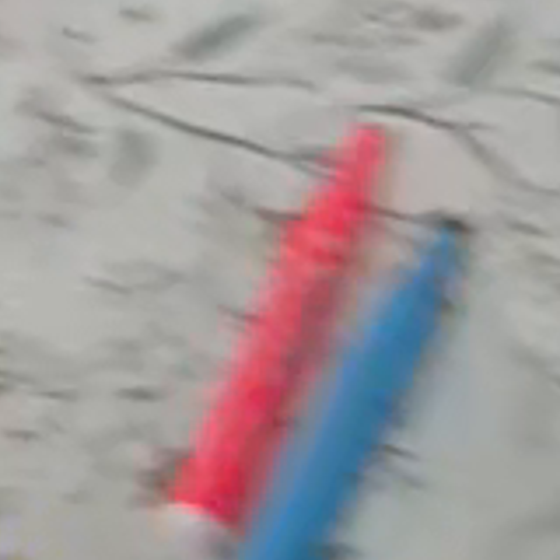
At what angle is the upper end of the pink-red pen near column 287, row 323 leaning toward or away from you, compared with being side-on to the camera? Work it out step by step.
Ends: upper column 377, row 126; lower column 198, row 522
Axis, lower to upper (right, down, forward): [0.37, -0.75, 0.55]
Result: 33 degrees away
